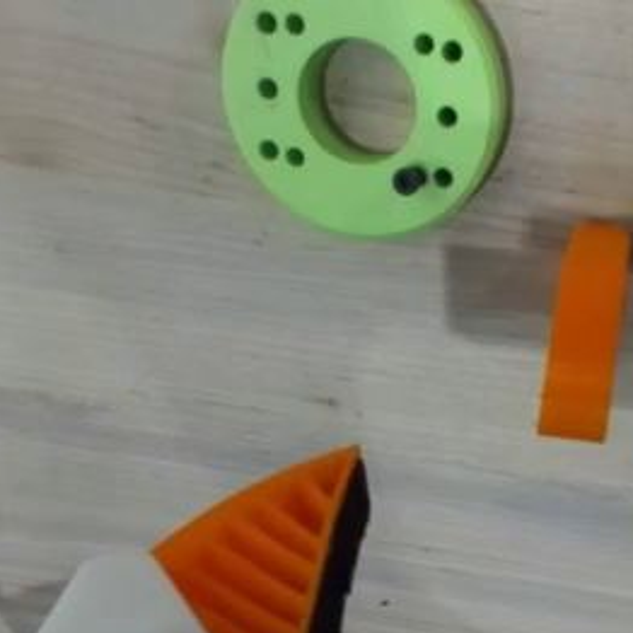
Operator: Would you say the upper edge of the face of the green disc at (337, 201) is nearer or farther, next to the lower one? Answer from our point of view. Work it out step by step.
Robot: Normal (right, down, forward): x=-0.34, y=0.32, z=-0.88
Result: nearer
